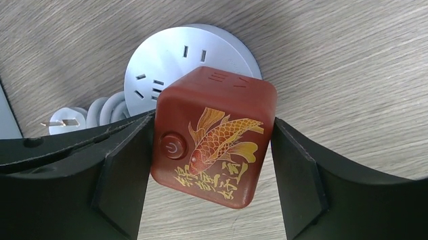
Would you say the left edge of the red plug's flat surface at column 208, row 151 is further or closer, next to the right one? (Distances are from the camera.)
further
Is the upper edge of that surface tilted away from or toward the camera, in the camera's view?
toward the camera
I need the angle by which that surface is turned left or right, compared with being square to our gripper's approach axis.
left by 16°
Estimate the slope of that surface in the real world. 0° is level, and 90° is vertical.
3°
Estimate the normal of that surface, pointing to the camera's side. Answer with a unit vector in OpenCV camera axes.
(-0.25, 0.36, -0.90)
